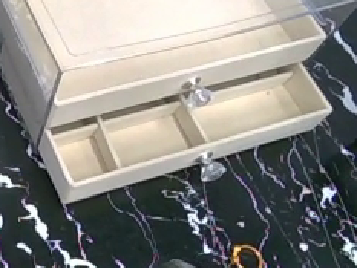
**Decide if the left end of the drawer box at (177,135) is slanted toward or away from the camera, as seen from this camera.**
toward the camera

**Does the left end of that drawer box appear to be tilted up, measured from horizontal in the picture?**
nope

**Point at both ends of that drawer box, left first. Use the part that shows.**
(47,174) and (325,90)

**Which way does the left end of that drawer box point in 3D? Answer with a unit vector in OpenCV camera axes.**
[-0.80, 0.24, -0.54]

